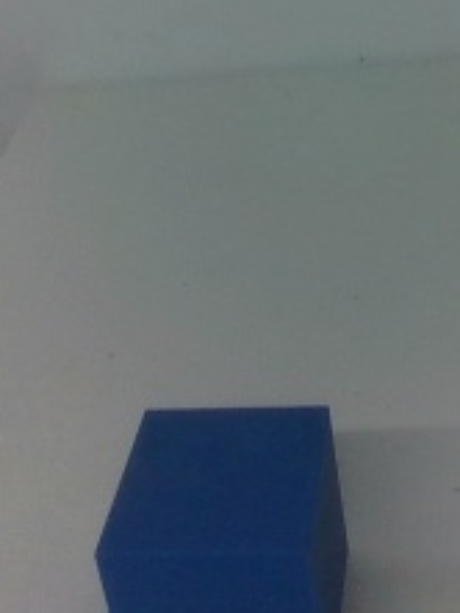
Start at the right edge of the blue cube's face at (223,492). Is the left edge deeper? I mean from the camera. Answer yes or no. yes
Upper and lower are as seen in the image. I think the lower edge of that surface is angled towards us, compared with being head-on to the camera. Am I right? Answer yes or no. yes
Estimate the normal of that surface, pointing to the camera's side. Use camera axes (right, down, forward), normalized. (-0.15, -0.78, -0.60)
